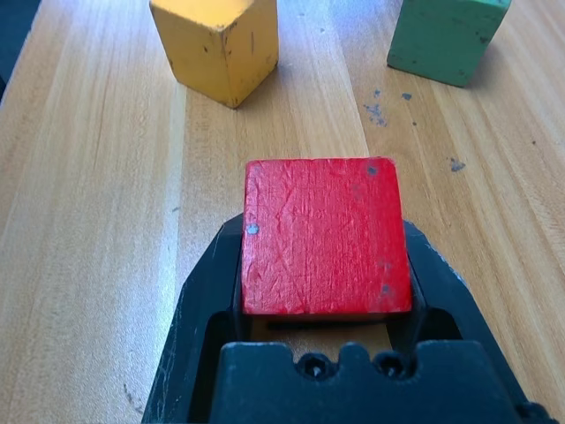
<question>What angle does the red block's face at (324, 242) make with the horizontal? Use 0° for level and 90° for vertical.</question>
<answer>9 deg.</answer>
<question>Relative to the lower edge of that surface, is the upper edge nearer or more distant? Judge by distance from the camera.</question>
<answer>More distant.</answer>
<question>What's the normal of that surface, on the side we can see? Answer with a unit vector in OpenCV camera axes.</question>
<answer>x=-0.05, y=-0.34, z=-0.94</answer>
